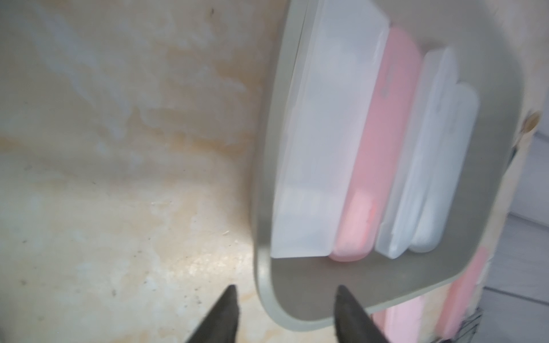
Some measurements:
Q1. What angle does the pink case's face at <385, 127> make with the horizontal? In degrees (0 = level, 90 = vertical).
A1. 0 degrees.

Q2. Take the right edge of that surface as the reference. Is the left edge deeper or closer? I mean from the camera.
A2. Closer.

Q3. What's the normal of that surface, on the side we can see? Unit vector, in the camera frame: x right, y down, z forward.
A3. [0.43, 0.17, -0.89]

